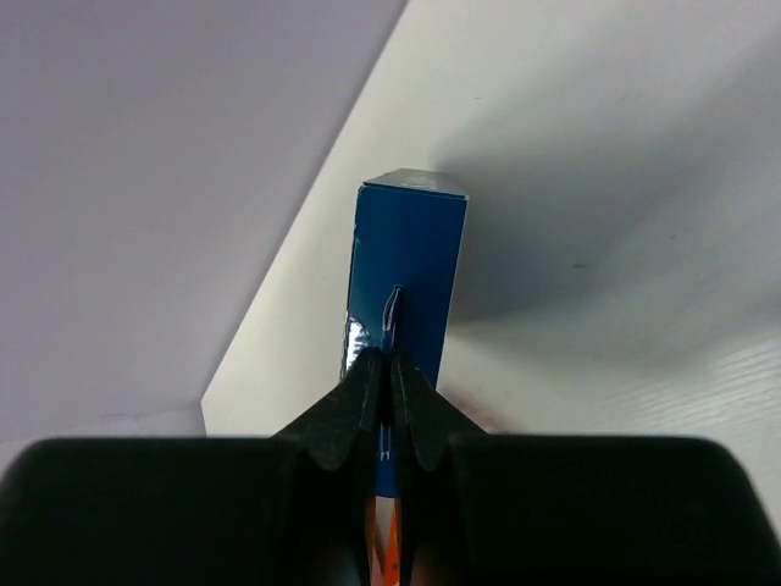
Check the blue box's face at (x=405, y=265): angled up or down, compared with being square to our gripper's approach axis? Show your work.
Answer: Normal (right, down, forward): x=-0.22, y=0.17, z=-0.96
Fingers: x=0.00, y=-0.76, z=0.64
Result: up
